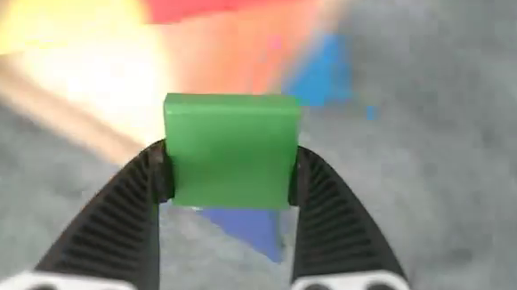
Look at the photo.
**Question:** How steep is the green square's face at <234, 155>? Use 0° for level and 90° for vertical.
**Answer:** 14 deg

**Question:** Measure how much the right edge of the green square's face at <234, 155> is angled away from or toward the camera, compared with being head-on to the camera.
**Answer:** 4 deg toward

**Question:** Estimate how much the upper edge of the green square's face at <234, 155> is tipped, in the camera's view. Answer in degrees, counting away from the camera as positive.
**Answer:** -35

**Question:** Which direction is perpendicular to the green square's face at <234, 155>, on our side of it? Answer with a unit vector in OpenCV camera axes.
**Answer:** [0.00, 0.56, -0.83]

